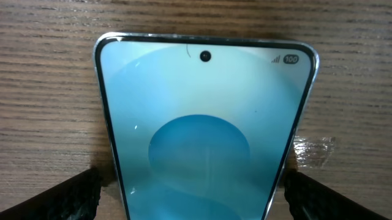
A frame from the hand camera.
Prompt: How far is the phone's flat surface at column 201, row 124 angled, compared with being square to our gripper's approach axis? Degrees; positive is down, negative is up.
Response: 2

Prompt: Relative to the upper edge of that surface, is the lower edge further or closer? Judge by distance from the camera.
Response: further

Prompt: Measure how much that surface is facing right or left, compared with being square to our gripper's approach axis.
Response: 1 degree left

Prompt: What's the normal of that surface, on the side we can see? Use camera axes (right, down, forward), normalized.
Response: x=-0.02, y=0.47, z=-0.88

